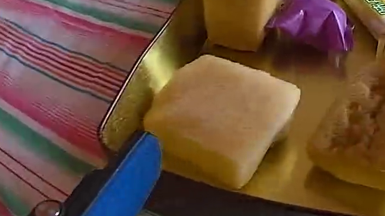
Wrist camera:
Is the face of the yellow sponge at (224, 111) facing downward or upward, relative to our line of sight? upward
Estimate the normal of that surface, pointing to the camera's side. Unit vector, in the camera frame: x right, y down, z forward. (-0.17, -0.60, -0.78)
